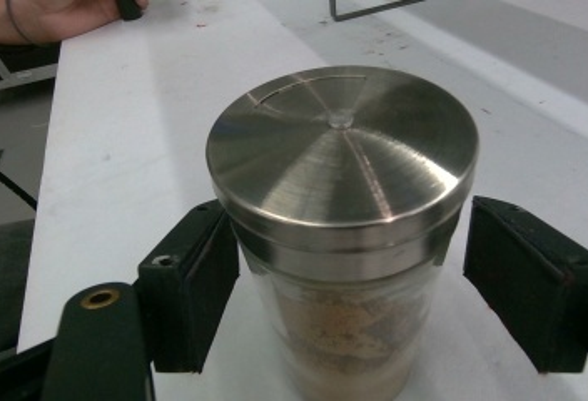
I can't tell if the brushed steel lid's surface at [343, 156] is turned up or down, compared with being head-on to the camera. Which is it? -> up
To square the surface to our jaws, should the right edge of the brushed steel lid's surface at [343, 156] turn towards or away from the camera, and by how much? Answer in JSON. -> {"turn": "away", "degrees": 6}
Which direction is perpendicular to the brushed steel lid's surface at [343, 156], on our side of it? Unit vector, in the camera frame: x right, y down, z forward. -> (-0.14, -0.68, -0.72)
